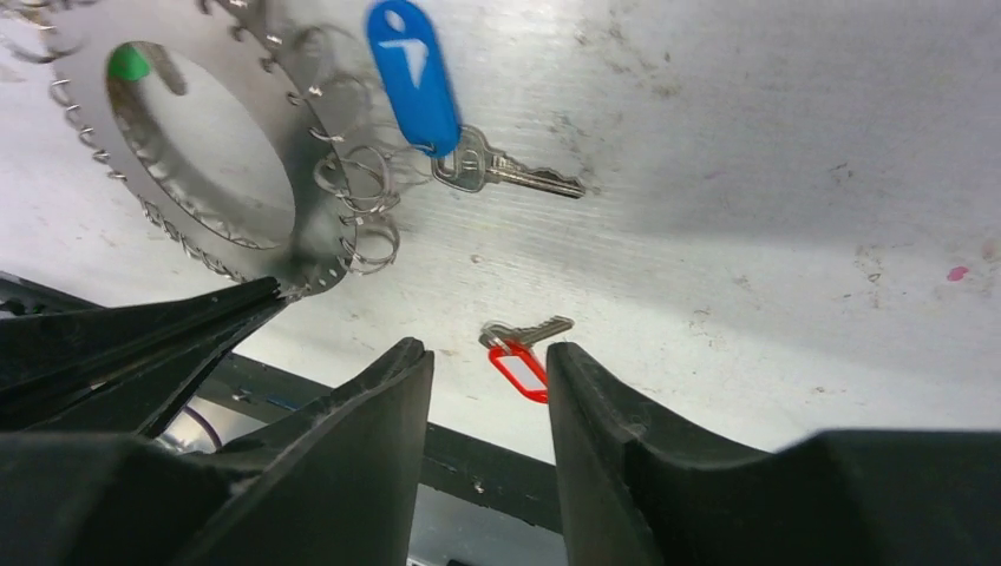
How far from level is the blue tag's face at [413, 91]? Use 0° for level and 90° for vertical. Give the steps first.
Normal (right, down, forward): [-0.35, 0.70, -0.62]
Up: [-0.36, 0.71, -0.61]
Result: 1°
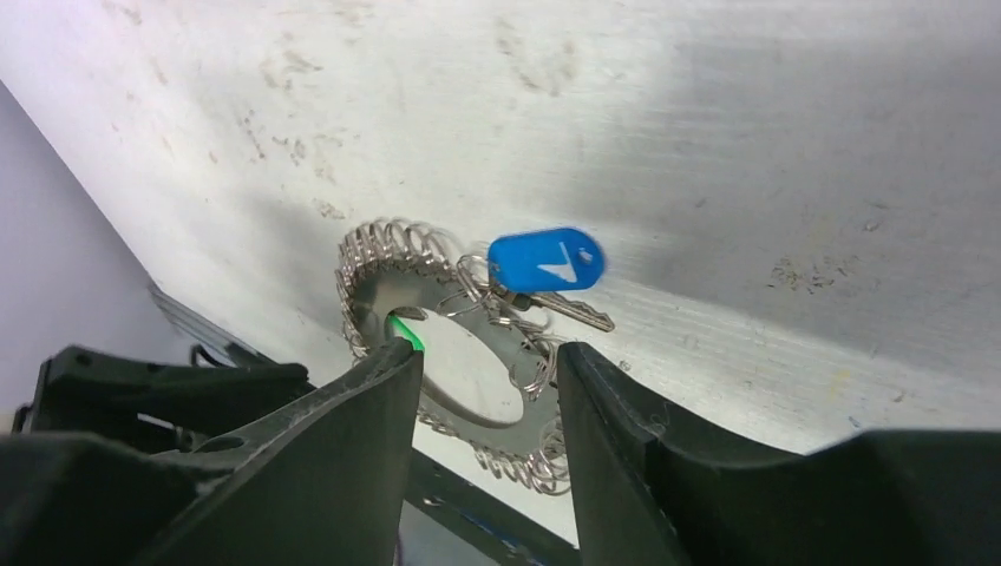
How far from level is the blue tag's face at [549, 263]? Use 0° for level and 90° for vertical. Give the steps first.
Normal (right, down, forward): [-0.57, 0.57, -0.59]
Up: [-0.57, 0.58, -0.58]
Result: 1°
